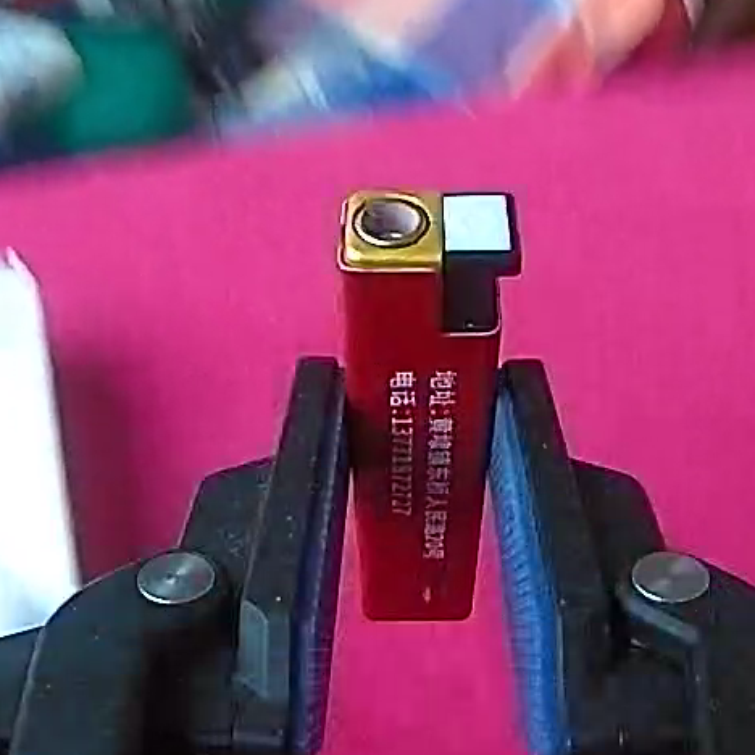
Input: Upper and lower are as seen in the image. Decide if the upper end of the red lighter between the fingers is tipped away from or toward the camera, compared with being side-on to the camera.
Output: Toward the camera
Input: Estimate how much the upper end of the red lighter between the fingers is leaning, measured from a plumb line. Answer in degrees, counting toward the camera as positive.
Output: -3
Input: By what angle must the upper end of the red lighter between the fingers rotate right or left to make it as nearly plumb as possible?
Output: Turn it right by 4 deg
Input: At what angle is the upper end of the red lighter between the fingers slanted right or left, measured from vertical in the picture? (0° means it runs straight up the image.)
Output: Right by 2 deg
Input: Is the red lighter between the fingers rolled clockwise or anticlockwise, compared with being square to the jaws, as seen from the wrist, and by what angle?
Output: 0 deg
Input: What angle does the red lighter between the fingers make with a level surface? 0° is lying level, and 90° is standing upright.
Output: 85 deg
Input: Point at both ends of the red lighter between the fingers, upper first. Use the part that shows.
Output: (427, 190) and (414, 624)
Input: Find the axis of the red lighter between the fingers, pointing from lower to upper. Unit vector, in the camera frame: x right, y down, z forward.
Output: x=0.00, y=-0.76, z=-0.65
